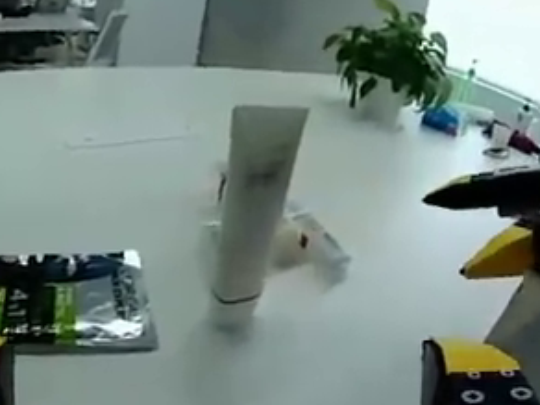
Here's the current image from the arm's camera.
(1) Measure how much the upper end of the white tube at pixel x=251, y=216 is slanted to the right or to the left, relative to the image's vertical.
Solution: 10 degrees to the right
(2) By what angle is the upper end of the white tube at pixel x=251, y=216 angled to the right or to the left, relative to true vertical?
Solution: 2 degrees to the left
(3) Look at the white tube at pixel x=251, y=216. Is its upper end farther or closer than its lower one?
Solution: closer
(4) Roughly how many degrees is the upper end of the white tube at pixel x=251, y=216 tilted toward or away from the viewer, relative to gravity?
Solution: 1 degree away from the viewer
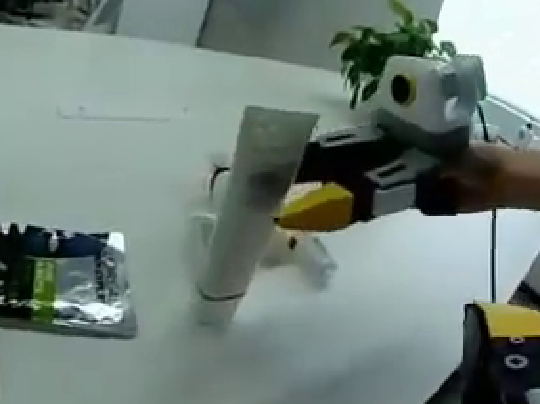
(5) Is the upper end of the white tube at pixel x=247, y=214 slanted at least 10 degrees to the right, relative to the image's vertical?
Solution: yes
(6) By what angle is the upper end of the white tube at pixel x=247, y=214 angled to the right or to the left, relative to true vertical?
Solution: 1 degree to the left
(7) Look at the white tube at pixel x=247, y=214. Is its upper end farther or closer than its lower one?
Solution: closer
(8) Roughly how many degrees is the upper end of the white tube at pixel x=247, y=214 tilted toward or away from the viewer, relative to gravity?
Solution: 2 degrees away from the viewer
